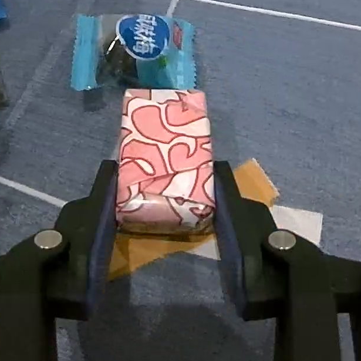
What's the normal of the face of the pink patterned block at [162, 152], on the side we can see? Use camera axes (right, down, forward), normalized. x=0.06, y=-0.36, z=-0.93
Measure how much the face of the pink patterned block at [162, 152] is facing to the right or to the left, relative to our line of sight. right by 1 deg
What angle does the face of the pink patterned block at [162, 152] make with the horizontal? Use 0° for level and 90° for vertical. 7 deg
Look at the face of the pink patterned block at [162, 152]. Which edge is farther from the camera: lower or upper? upper
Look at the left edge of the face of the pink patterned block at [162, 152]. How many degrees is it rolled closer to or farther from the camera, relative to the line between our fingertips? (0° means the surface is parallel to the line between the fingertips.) closer by 1 deg
